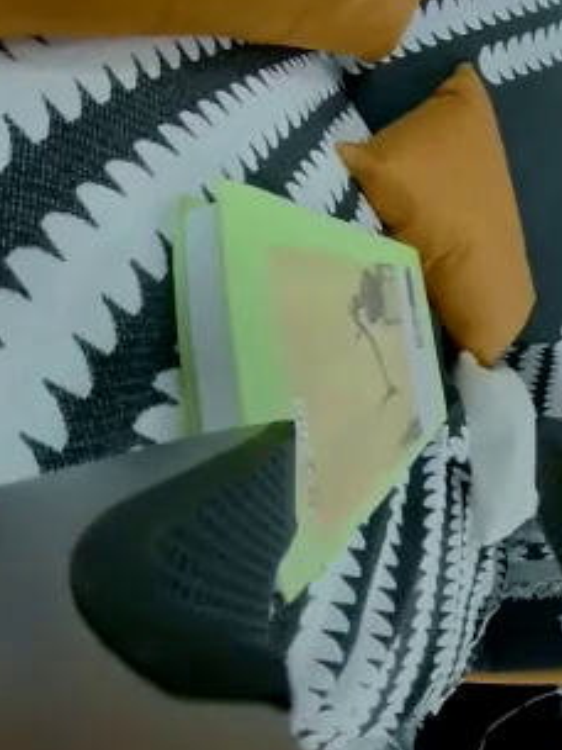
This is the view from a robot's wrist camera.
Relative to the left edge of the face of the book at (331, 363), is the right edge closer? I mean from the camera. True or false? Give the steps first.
Normal (right, down, forward): (0.75, -0.06, -0.66)
Result: false
